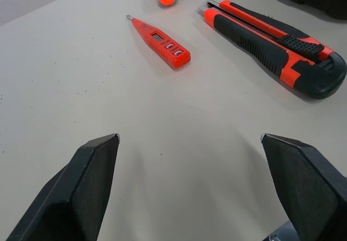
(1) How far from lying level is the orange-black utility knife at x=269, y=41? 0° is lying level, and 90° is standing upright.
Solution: 3°
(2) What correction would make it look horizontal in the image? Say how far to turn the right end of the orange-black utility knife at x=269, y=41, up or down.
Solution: Turn it up by 31°
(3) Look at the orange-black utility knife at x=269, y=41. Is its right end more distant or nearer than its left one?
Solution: Nearer
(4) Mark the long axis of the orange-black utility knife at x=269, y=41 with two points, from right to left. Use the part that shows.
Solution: x=341, y=85 and x=202, y=2
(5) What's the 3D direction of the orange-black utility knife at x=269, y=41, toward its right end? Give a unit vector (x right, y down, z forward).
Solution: [0.45, 0.64, -0.62]
